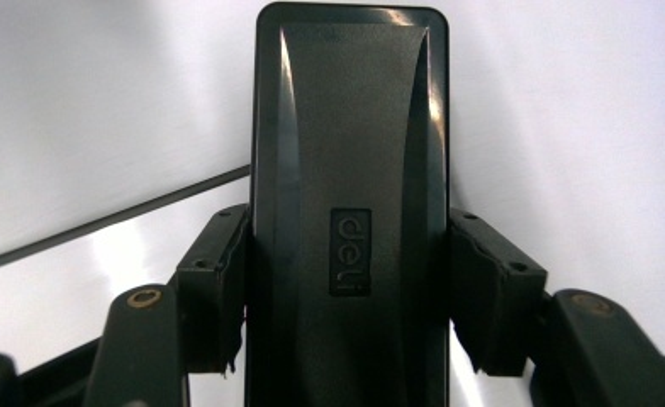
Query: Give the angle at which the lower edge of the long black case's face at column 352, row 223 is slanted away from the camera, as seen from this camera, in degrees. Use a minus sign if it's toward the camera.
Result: -1
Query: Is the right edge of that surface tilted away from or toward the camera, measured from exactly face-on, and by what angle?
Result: Away from the camera by 7°.
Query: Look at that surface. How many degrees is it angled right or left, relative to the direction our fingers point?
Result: 0°.
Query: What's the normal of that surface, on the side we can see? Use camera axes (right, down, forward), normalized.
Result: [0.08, -0.07, -0.99]
